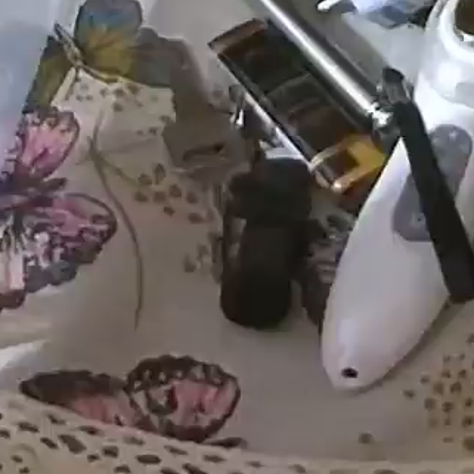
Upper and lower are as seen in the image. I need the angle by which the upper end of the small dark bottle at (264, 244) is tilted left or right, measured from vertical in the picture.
right by 8 degrees
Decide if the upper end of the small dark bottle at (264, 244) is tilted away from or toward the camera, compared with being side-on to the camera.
away from the camera
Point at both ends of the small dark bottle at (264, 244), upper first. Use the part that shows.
(276, 158) and (252, 328)
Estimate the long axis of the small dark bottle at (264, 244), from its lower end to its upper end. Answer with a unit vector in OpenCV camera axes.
x=0.13, y=-0.89, z=0.43
